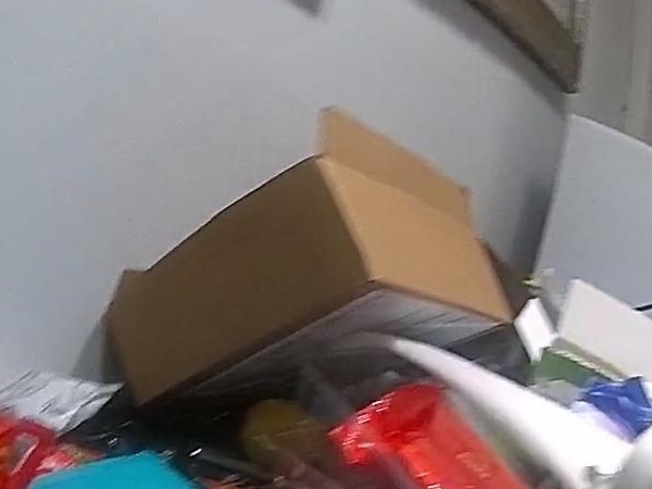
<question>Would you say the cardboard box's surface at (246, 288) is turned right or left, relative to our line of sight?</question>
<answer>Left</answer>
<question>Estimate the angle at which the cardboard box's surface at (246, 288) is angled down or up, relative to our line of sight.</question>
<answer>Up by 1°</answer>
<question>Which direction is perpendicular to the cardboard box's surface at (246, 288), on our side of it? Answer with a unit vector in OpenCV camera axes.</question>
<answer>[-0.54, -0.08, -0.83]</answer>
